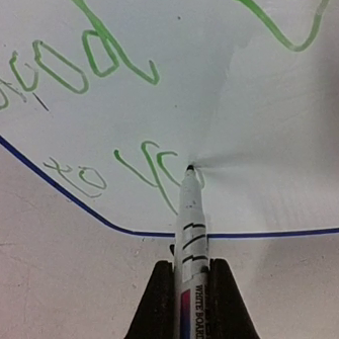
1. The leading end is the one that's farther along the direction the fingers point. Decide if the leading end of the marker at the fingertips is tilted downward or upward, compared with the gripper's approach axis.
Down.
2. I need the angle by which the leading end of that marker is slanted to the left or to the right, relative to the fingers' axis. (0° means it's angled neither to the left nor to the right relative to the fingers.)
1° left.
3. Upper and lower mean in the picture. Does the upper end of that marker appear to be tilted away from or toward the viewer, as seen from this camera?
Away.
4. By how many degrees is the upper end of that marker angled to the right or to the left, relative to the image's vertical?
1° left.
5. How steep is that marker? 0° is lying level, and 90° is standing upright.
37°.
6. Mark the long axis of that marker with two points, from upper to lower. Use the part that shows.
(190, 165) and (192, 338)
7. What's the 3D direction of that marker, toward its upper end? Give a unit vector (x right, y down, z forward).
x=0.05, y=-0.50, z=0.87
